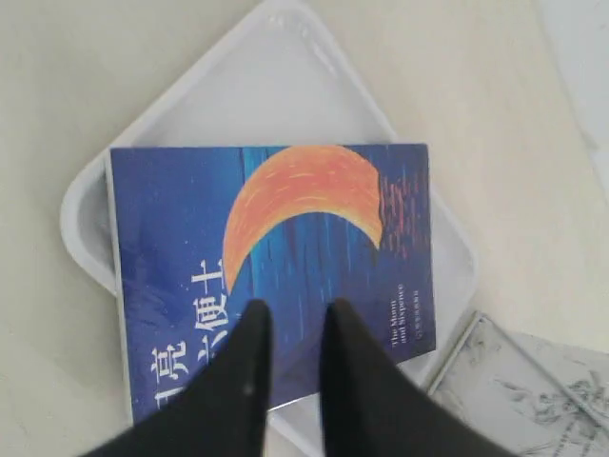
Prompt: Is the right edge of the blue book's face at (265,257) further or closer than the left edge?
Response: Further

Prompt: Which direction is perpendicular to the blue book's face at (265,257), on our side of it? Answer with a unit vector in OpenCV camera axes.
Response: x=0.57, y=0.06, z=-0.82

